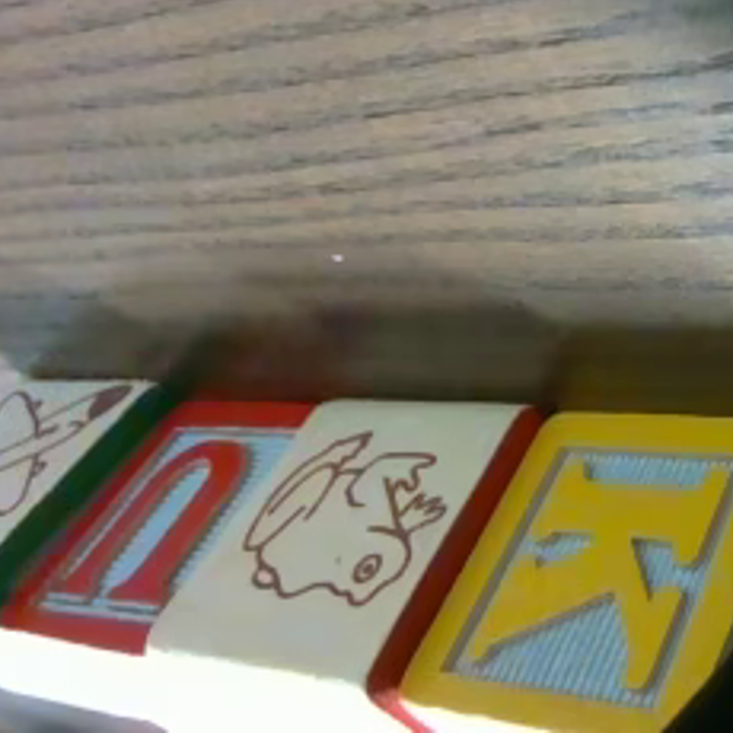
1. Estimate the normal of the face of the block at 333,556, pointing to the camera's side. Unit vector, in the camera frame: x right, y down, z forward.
x=-0.61, y=-0.59, z=-0.53
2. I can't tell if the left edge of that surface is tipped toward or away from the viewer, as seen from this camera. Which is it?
away
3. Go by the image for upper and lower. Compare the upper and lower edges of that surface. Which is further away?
upper
